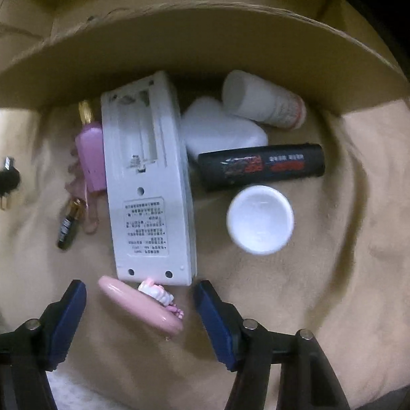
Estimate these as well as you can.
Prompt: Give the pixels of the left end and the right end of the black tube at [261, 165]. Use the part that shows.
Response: [195, 175] and [325, 159]

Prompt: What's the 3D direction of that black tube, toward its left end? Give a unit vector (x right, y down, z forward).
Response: x=-0.98, y=0.18, z=-0.08

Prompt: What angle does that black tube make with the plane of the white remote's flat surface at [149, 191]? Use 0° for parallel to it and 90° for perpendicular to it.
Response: 14°

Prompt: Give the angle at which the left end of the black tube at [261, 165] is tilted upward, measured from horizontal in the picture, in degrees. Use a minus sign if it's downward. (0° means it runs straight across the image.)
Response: -7

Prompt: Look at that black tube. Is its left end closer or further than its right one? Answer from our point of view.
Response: Closer

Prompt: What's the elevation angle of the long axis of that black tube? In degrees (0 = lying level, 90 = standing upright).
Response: 9°

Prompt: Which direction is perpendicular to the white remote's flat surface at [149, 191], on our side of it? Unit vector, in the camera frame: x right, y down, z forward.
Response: x=-0.17, y=-0.01, z=-0.99

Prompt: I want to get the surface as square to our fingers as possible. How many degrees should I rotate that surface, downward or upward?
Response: Turn it 8° downward

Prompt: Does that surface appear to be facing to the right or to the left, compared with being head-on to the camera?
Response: To the left

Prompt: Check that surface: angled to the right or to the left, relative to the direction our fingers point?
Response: To the left

